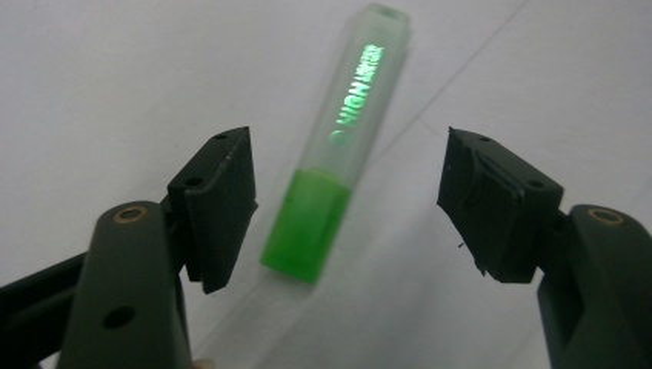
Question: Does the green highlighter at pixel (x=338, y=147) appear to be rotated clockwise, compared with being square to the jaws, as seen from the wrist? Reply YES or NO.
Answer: YES

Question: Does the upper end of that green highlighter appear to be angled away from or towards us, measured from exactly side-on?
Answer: Away

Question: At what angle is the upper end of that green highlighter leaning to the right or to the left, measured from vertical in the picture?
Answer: 22 degrees right

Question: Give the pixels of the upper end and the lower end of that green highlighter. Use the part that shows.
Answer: (x=395, y=9) and (x=286, y=273)

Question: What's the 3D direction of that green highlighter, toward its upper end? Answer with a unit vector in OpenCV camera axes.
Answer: [0.38, -0.91, 0.16]

